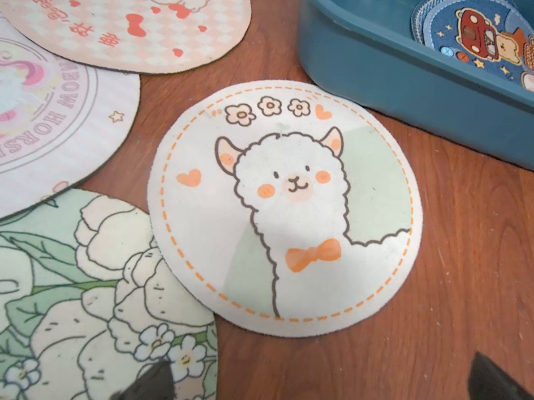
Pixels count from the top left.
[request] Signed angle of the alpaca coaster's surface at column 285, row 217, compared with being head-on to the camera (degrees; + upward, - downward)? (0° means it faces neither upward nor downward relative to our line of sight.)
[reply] 24
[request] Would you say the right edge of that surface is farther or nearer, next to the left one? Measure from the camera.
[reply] Farther.
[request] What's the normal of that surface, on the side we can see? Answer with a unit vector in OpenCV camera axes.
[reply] (0.09, -0.45, -0.89)
